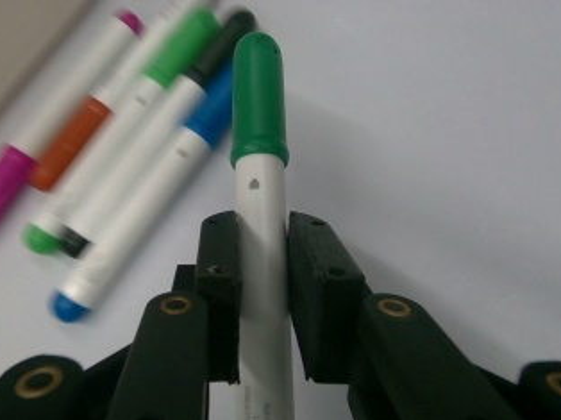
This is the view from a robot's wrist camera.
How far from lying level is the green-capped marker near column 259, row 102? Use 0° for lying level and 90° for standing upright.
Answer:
2 deg
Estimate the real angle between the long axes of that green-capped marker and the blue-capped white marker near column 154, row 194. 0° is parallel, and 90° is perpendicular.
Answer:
33 deg
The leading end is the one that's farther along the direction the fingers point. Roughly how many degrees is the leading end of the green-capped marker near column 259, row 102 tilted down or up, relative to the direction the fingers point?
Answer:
Up by 54 deg
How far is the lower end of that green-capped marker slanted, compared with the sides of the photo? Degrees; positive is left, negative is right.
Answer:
0
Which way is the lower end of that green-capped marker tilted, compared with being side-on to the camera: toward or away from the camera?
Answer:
Toward
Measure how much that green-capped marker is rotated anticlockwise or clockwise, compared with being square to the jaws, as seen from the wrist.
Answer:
Clockwise by 2 deg
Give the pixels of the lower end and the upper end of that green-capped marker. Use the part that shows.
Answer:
column 258, row 166 and column 259, row 32
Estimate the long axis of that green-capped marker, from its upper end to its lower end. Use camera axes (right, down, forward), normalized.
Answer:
(0.01, 0.94, -0.33)
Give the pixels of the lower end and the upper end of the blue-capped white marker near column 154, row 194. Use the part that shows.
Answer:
column 60, row 319 and column 244, row 76
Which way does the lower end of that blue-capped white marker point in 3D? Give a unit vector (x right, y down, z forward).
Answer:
(-0.53, 0.80, -0.28)
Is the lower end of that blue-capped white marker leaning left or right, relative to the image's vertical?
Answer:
Left
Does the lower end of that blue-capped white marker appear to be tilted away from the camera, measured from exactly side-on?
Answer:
No
